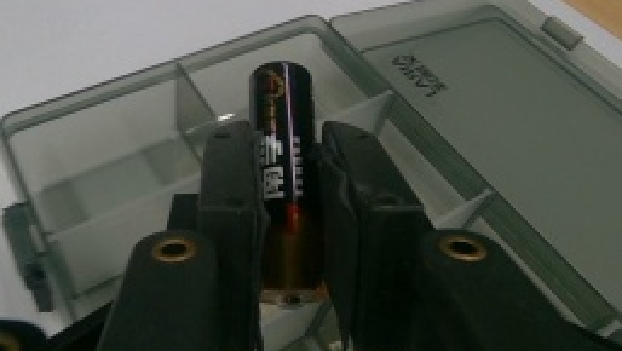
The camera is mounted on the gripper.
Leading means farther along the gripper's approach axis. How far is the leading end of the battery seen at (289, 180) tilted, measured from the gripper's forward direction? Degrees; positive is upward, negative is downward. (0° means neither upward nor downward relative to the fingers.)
42

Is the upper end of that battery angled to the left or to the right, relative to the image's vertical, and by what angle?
4 degrees to the left

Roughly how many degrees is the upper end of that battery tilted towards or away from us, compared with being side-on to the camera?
27 degrees away from us

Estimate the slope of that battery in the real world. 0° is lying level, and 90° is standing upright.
7 degrees

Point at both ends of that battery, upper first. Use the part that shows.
(280, 61) and (297, 303)

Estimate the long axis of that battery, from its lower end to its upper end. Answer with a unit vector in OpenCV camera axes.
x=-0.08, y=-0.90, z=0.44

